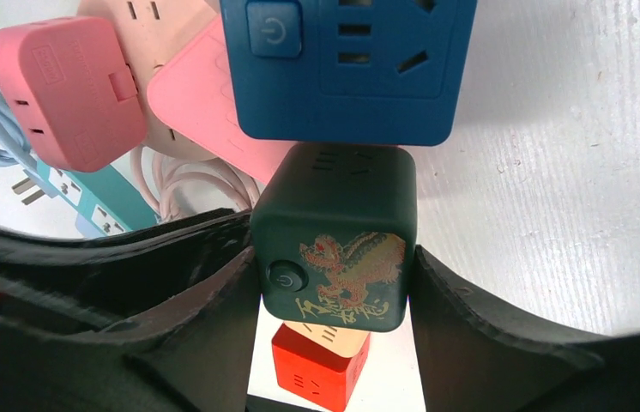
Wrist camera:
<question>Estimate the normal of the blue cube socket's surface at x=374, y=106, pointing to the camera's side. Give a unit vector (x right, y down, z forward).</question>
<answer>x=-0.23, y=0.42, z=-0.88</answer>
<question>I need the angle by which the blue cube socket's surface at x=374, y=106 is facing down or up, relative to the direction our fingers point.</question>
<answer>25 degrees up</answer>
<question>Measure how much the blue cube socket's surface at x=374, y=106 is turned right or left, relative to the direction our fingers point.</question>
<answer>12 degrees left</answer>
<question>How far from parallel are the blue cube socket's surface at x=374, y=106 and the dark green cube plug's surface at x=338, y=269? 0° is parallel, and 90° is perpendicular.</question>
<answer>6 degrees</answer>
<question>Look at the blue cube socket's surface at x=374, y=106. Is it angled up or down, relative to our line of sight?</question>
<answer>down</answer>
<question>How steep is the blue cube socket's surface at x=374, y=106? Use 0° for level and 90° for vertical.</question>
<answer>17 degrees</answer>
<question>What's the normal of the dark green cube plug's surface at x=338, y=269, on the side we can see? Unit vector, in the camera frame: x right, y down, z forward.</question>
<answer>x=-0.17, y=0.50, z=-0.85</answer>
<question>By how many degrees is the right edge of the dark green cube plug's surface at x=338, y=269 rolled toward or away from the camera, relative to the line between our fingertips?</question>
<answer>7 degrees toward</answer>
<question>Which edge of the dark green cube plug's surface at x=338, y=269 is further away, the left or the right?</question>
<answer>left</answer>
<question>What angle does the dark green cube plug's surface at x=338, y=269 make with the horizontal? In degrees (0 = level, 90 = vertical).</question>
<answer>18 degrees</answer>
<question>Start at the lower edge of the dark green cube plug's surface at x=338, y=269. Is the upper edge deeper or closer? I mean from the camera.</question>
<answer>closer</answer>
